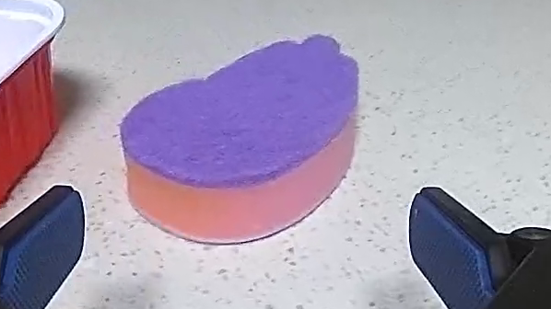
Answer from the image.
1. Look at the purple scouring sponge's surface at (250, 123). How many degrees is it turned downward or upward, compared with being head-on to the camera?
53 deg upward.
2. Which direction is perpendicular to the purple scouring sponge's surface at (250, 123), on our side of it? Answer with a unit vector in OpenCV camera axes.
(0.01, -0.77, -0.63)
